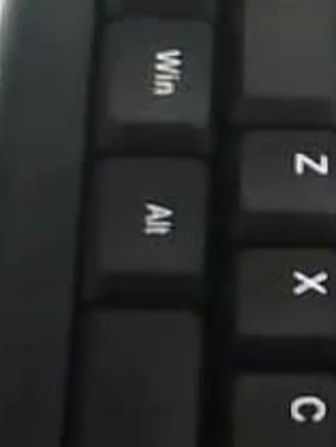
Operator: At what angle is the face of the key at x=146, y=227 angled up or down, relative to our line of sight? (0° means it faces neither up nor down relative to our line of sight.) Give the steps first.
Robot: Normal (right, down, forward): x=-0.22, y=-0.48, z=-0.85
Result: Up by 30°
